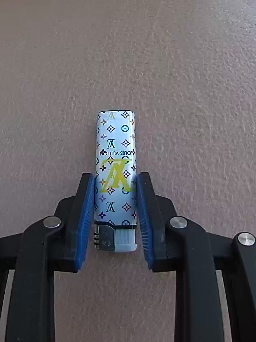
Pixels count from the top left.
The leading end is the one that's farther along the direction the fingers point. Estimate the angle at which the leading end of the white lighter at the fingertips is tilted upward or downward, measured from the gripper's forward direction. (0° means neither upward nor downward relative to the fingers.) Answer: 52 degrees up
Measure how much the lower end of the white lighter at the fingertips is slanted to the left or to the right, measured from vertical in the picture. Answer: 0 degrees
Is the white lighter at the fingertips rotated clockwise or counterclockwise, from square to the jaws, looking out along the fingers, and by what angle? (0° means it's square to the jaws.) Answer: 0 degrees
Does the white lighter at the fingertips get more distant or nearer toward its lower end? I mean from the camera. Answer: nearer
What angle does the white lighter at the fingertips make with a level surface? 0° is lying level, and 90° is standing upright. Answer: 0 degrees
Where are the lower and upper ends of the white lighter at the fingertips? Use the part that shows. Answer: (115, 252) and (116, 110)
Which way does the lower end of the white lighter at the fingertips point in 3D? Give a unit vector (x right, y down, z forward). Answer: x=0.01, y=0.98, z=-0.19
